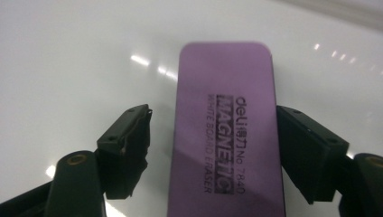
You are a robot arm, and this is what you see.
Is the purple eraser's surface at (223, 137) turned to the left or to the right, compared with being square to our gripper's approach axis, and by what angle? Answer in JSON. {"direction": "left", "degrees": 6}
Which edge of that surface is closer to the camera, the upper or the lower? The lower edge.
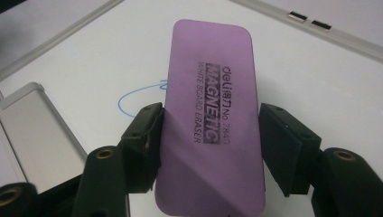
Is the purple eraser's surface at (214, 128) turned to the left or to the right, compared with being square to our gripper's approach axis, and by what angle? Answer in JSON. {"direction": "right", "degrees": 3}
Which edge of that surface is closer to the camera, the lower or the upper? The lower edge.
